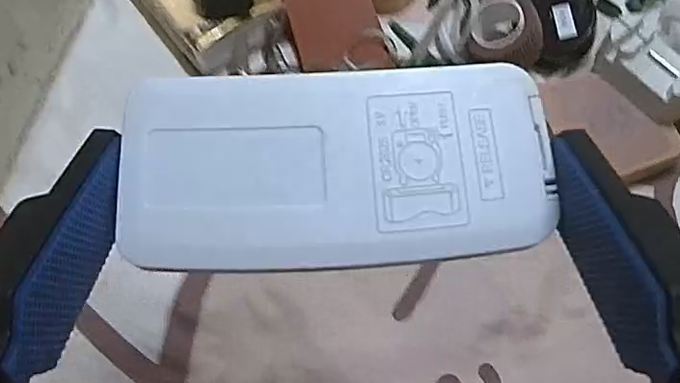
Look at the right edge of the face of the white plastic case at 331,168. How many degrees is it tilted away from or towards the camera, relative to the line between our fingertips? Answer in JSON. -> {"direction": "none", "degrees": 0}
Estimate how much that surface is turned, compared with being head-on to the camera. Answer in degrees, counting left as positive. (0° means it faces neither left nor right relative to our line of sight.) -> -1
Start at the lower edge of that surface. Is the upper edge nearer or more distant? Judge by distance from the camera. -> More distant.
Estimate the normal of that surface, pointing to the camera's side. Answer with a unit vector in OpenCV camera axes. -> (0.03, -0.21, -0.98)
